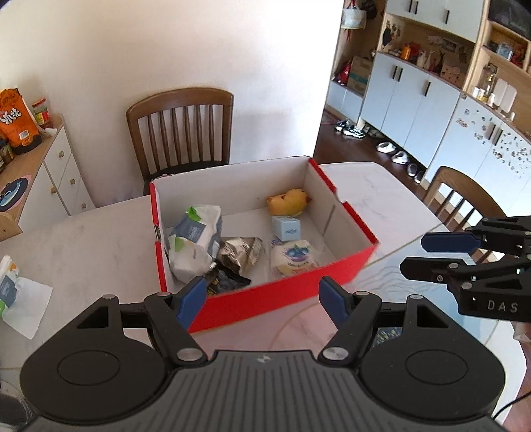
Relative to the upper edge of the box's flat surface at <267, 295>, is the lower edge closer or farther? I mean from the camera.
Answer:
Farther.
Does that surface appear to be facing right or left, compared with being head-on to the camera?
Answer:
Right.
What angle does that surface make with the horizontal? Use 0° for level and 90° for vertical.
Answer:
87 degrees.
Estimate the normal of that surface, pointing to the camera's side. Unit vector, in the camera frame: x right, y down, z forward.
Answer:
(0.35, 0.74, -0.58)
